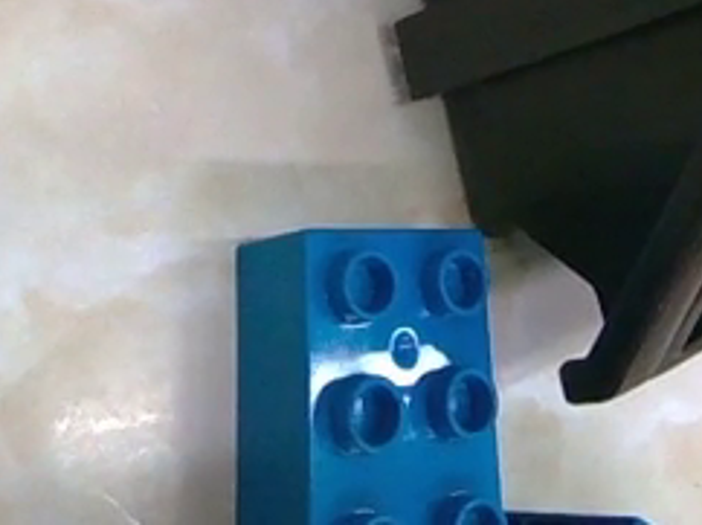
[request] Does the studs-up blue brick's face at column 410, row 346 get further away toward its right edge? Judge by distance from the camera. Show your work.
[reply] Normal (right, down, forward): x=0.54, y=-0.06, z=-0.84
Result: yes
